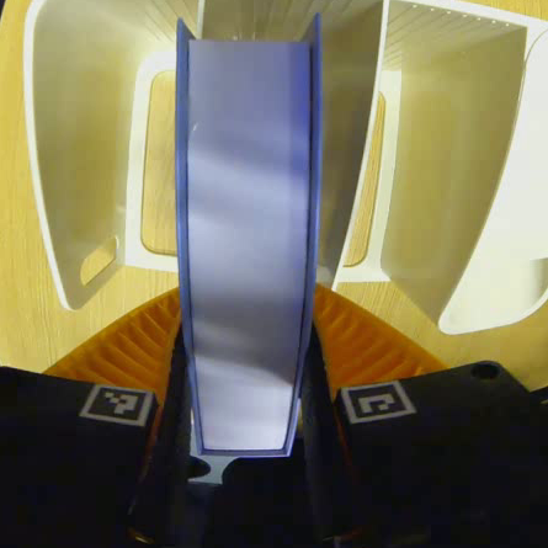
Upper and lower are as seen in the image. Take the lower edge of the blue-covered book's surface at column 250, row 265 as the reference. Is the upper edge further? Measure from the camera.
no
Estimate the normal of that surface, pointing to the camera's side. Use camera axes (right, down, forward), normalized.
x=0.04, y=0.41, z=-0.91
